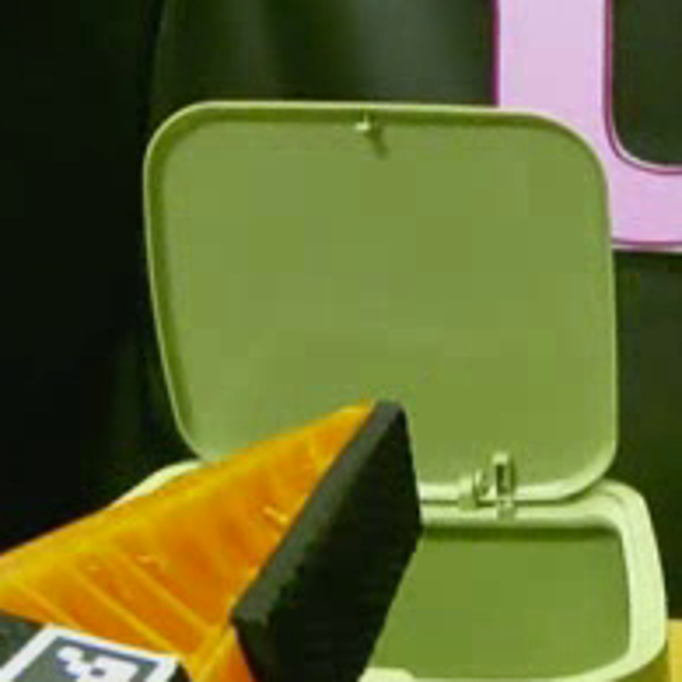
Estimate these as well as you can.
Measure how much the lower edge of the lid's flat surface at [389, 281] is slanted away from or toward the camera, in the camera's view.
19° away.
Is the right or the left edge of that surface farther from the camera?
Left.
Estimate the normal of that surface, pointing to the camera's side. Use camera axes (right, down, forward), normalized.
x=-0.21, y=0.38, z=-0.90
